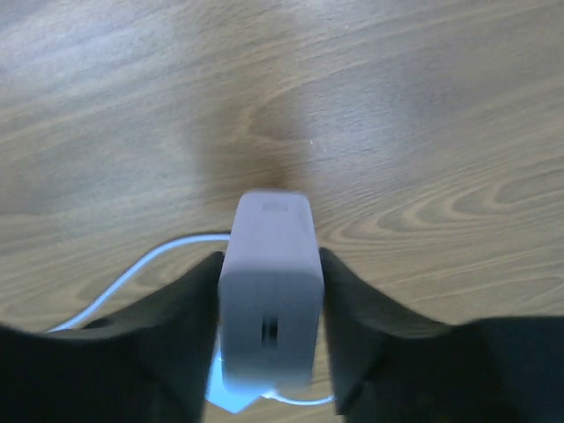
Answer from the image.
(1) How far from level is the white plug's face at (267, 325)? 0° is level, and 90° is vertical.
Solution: 11 degrees
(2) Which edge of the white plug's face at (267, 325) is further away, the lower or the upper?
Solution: the lower edge
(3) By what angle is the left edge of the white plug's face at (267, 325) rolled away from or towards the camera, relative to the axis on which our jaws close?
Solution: towards the camera by 2 degrees
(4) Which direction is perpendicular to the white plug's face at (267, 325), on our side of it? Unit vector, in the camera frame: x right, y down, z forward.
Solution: (0.03, 0.30, -0.95)
